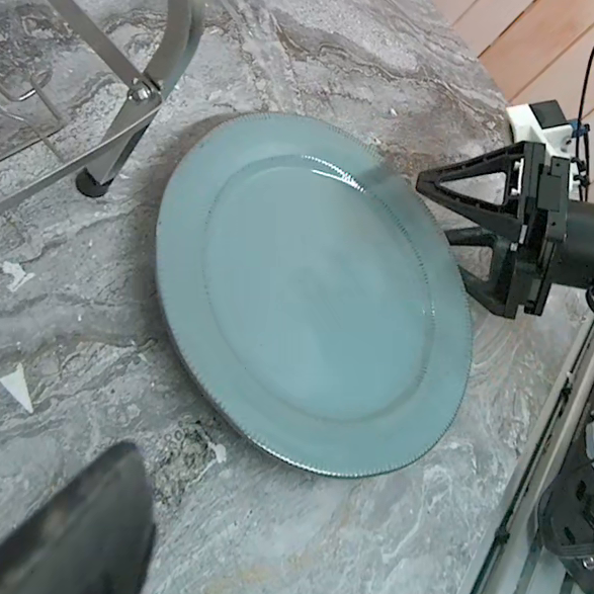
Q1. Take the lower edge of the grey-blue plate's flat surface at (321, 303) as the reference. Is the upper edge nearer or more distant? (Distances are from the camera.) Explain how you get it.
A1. Normal (right, down, forward): x=0.50, y=-0.43, z=-0.75
Result: more distant

